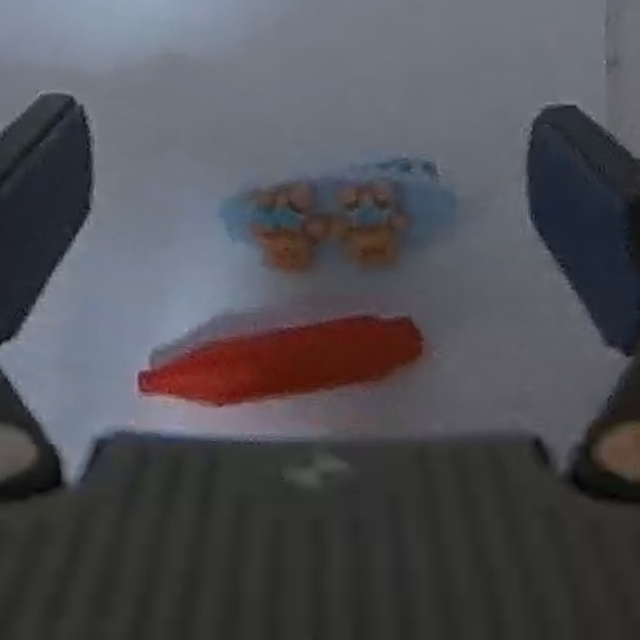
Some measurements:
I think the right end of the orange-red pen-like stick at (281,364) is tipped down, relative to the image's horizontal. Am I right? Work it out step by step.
Ends: right (423,340); left (138,382)
Result: no
